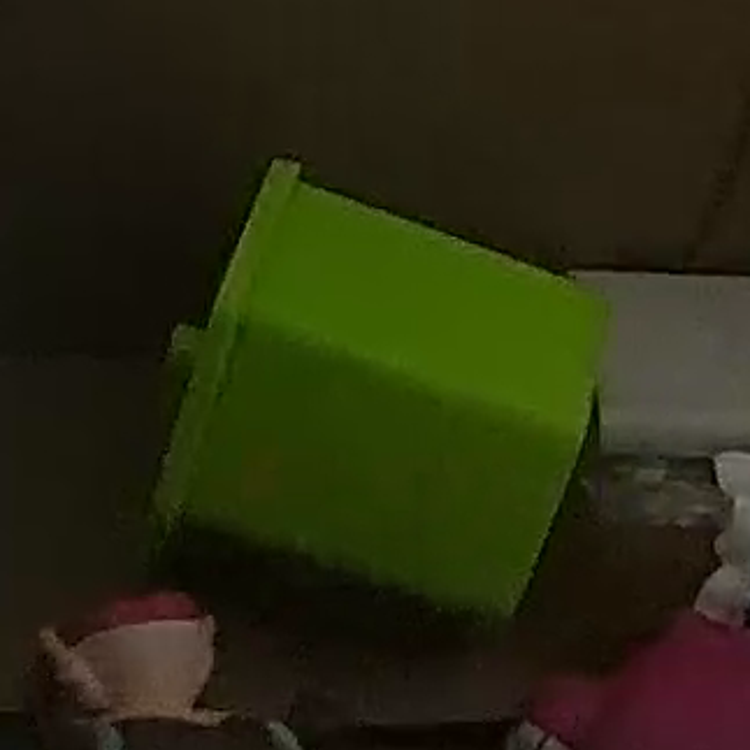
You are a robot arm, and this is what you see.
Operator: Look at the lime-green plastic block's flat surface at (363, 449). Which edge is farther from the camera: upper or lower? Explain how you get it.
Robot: Normal (right, down, forward): (-0.03, 0.34, -0.94)
Result: Lower
